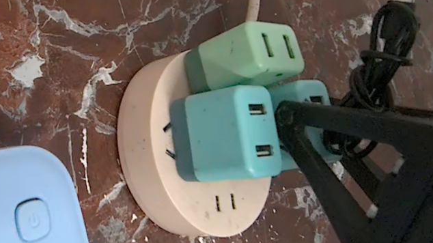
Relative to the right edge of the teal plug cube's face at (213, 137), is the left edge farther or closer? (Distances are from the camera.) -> farther
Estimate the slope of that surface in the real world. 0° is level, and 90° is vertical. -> 82°
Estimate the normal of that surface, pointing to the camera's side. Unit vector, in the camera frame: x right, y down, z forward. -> x=-0.51, y=0.04, z=-0.86
